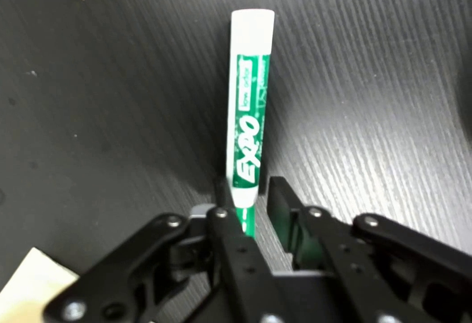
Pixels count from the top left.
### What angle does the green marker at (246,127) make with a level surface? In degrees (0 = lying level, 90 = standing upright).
0°

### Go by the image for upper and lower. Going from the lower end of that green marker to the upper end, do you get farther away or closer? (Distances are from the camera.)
closer

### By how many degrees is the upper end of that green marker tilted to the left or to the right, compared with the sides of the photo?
3° to the right

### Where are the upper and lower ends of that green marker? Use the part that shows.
(251,9) and (241,236)

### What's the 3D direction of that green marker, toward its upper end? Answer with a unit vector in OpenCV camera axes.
(0.04, -0.95, -0.30)

